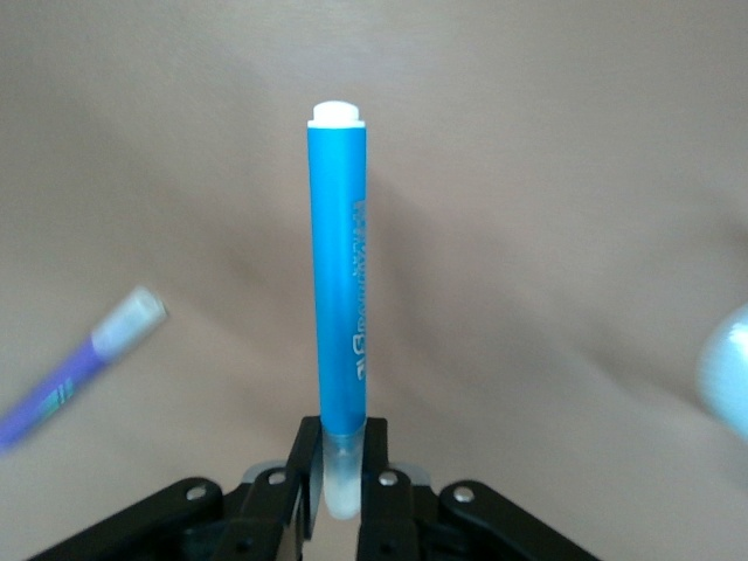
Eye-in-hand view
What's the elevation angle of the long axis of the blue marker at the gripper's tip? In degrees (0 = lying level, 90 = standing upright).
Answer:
8°
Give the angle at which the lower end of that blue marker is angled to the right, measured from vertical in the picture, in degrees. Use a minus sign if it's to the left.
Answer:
2
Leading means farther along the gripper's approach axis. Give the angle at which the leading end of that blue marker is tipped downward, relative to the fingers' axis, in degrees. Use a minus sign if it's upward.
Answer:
73
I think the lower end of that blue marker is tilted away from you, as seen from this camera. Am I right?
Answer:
yes
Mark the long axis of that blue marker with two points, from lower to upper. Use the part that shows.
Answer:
[346, 518] and [335, 102]
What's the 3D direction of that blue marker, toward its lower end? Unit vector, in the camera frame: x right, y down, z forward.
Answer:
(-0.01, 0.92, 0.40)
